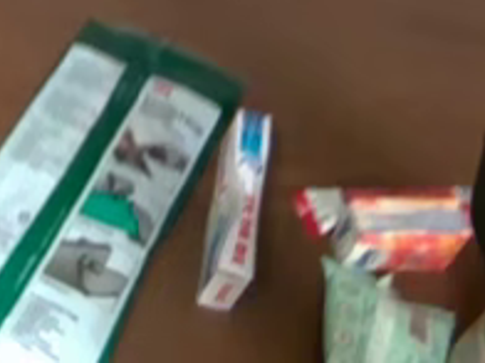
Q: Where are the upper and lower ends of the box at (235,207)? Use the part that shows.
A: (249,111) and (220,311)
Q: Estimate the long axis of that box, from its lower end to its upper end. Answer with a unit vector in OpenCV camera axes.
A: x=0.15, y=-0.87, z=0.48
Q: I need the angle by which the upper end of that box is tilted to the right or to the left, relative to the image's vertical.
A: 8° to the right
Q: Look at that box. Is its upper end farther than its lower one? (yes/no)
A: yes
